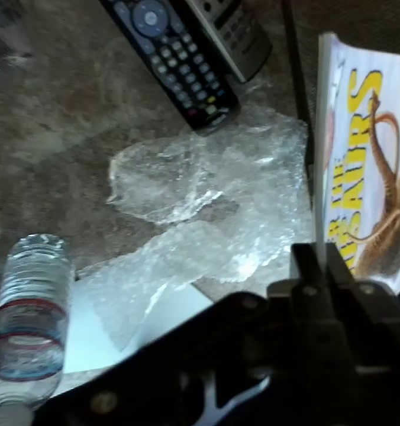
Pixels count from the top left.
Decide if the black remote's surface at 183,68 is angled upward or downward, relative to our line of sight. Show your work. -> Normal (right, down, forward): (0.12, 0.67, -0.73)
Result: down
